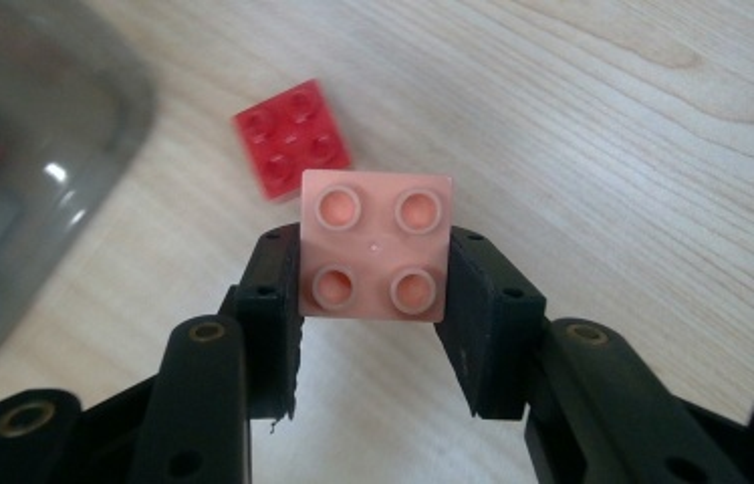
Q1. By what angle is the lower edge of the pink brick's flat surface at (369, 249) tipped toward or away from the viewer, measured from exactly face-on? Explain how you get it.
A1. Normal (right, down, forward): [0.06, 0.11, -0.99]
Result: Away by 7°.

